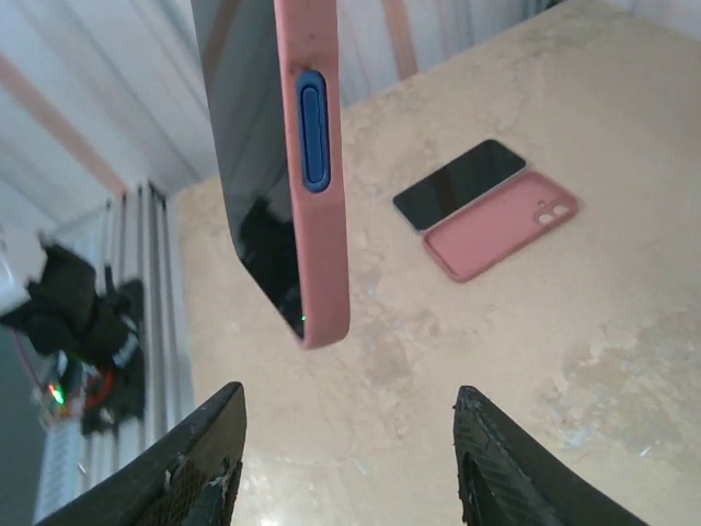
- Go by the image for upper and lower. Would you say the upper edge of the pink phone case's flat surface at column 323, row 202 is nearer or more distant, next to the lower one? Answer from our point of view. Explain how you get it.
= Normal (right, down, forward): x=0.41, y=0.40, z=-0.82
Result: nearer
